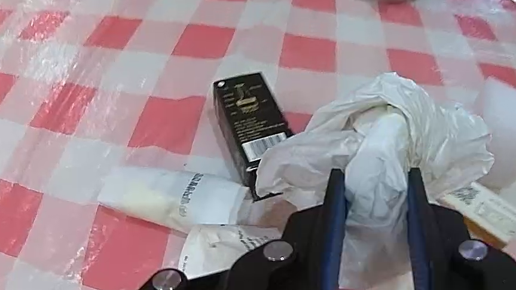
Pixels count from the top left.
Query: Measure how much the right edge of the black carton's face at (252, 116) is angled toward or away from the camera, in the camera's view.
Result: 1° toward the camera
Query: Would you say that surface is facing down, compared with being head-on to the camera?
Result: no
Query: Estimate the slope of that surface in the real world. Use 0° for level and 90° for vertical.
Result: 1°
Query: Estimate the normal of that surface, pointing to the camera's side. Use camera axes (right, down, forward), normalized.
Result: [-0.01, -0.63, -0.78]
